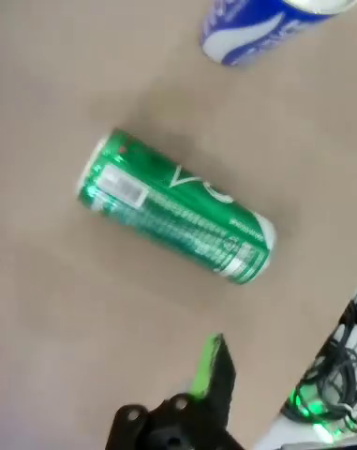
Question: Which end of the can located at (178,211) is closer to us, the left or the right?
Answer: left

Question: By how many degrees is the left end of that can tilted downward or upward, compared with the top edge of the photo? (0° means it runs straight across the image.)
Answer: 30° up

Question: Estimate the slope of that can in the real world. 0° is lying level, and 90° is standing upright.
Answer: 1°

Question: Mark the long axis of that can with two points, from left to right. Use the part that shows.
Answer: (89,157) and (269,262)

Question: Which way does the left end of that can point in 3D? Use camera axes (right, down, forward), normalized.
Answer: x=-0.85, y=-0.47, z=-0.22

